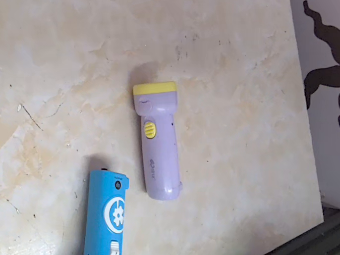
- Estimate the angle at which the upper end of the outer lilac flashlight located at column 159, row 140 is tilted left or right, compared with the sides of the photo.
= 5° left
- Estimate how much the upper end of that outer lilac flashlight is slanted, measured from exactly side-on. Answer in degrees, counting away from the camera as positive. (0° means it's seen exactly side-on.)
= -9
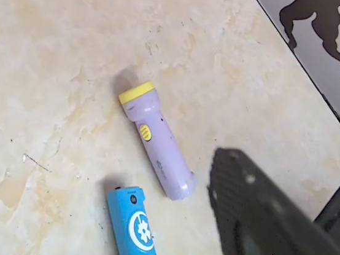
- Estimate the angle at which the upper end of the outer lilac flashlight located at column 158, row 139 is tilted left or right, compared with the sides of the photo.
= 26° left
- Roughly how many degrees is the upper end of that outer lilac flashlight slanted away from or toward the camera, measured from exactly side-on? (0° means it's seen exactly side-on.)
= 8° toward the camera
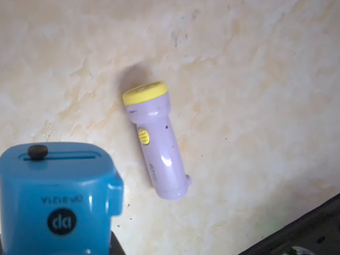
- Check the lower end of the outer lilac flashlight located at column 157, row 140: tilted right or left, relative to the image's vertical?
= right
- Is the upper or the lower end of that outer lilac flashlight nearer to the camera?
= the upper end
